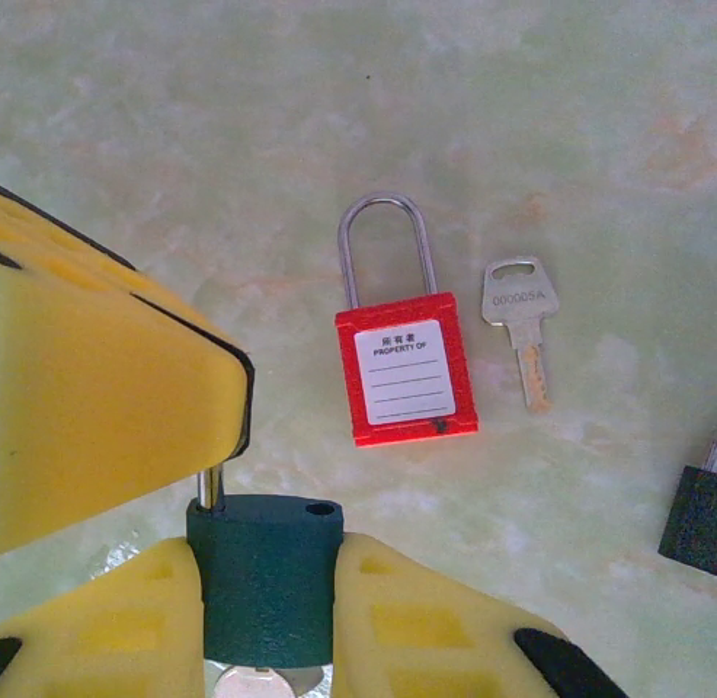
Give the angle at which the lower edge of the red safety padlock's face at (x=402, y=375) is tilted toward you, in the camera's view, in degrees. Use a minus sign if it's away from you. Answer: 3
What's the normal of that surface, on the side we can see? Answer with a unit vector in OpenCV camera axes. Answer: [-0.11, -0.10, -0.99]
